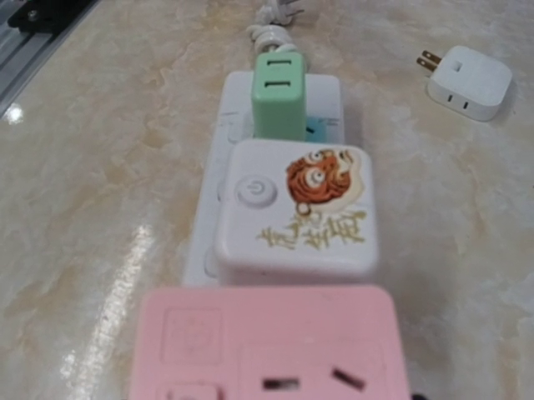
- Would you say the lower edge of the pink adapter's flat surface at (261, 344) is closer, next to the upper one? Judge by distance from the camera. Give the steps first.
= Normal (right, down, forward): [0.07, -0.63, -0.77]
Result: Yes.
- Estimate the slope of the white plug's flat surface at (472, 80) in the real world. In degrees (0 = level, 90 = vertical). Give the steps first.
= Normal (right, down, forward): [-0.04, -0.57, -0.82]
Up: [-0.01, -0.57, -0.82]
Result: 1 degree.
